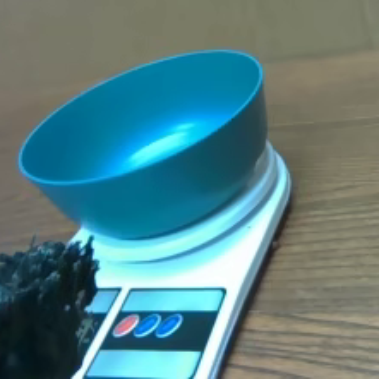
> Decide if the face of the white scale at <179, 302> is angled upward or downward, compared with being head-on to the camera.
upward
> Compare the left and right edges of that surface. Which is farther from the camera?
the left edge
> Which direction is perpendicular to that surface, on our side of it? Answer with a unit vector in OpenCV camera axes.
x=-0.37, y=-0.72, z=-0.59
